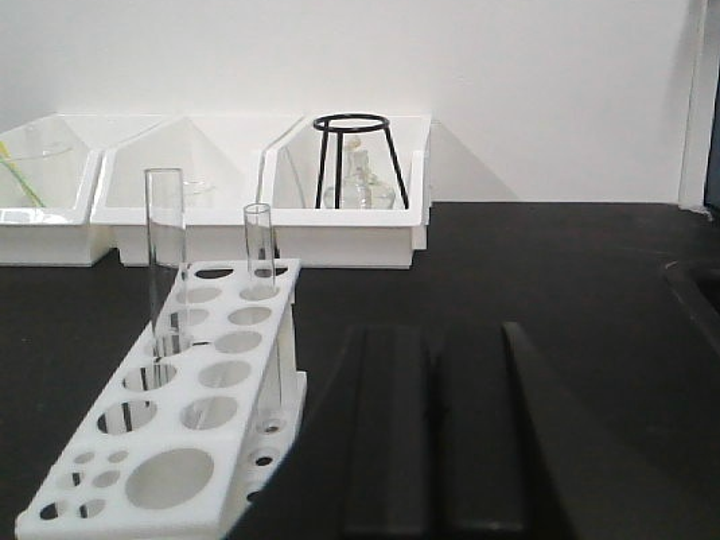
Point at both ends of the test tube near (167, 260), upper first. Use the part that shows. (165, 168) and (169, 355)
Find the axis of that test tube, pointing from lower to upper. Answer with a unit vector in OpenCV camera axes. [-0.02, -0.99, -0.13]
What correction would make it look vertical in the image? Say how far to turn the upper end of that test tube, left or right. turn it 1° right
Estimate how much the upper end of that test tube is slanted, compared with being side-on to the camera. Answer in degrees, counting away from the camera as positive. -6
